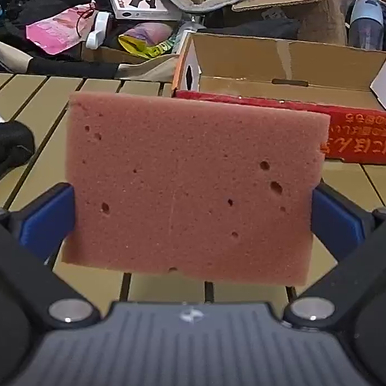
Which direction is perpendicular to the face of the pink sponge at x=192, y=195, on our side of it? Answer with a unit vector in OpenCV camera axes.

(-0.05, 0.25, -0.97)

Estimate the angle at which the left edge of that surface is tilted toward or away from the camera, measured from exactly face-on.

Away by 3 deg.

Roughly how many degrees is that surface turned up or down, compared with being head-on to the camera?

Down by 15 deg.

